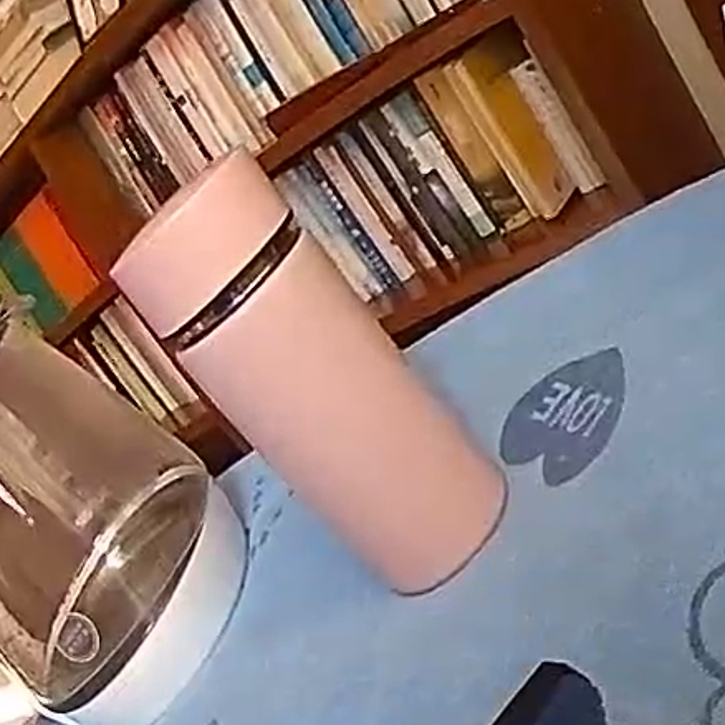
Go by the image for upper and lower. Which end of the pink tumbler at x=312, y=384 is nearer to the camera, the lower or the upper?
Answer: the upper end
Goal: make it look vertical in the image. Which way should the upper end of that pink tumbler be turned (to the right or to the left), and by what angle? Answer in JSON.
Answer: {"turn": "right", "degrees": 39}
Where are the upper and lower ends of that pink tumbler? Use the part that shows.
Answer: x=173, y=196 and x=467, y=561
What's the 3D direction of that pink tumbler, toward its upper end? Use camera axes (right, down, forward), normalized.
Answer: [-0.62, -0.73, -0.29]
